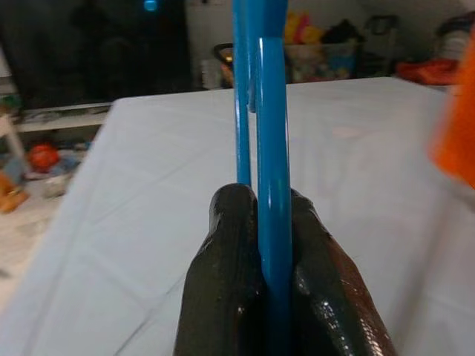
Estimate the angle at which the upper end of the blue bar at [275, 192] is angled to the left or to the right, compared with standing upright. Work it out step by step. Ends: upper [268, 38]; lower [281, 355]
Axis, lower to upper (right, down, forward): (-0.02, -0.99, 0.15)
Up: (-0.02, -0.89, -0.46)
Result: 6 deg to the left
